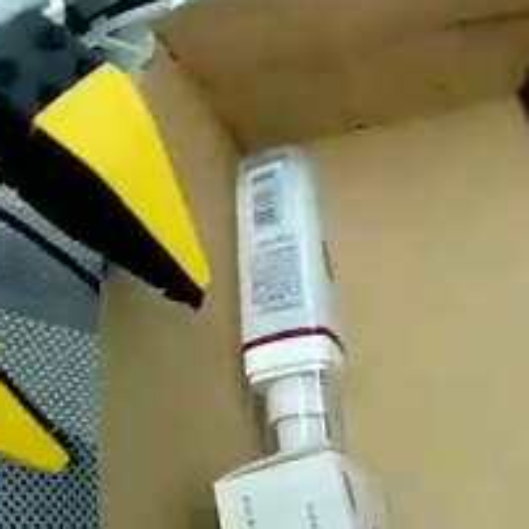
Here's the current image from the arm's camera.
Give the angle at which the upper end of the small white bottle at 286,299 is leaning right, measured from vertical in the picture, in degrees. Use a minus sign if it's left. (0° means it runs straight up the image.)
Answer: -5
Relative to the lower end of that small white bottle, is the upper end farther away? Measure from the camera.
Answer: Yes.
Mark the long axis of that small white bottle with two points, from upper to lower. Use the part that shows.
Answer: 273,148 and 301,451
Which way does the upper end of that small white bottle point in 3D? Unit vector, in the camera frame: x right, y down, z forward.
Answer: (-0.07, -0.84, 0.53)
